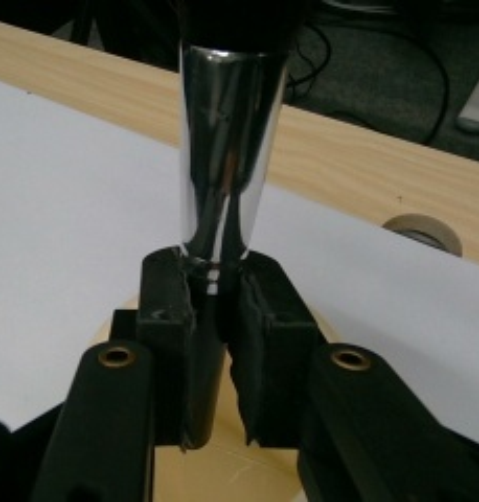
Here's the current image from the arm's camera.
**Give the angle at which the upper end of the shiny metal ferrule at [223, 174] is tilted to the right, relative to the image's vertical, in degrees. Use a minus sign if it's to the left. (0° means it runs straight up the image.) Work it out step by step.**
Ends: upper [235, 46]; lower [211, 292]
Result: 5

